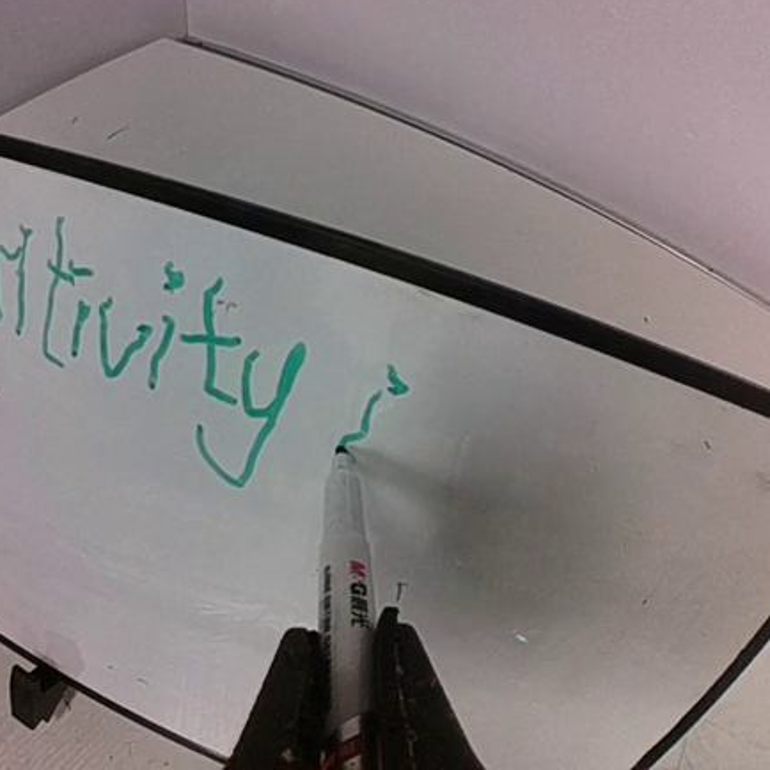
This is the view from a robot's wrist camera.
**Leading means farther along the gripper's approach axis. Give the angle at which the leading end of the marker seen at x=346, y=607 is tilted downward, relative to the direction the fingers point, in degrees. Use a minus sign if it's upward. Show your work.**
Ends: upper x=342, y=446; lower x=350, y=769
Axis, lower to upper (right, down, forward): [-0.08, -0.35, 0.93]
Fingers: [-0.06, -0.50, 0.87]
Result: 9

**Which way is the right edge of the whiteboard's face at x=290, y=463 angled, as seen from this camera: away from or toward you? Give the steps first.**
Normal (right, down, forward): [-0.19, 0.34, -0.92]
Result: Toward.

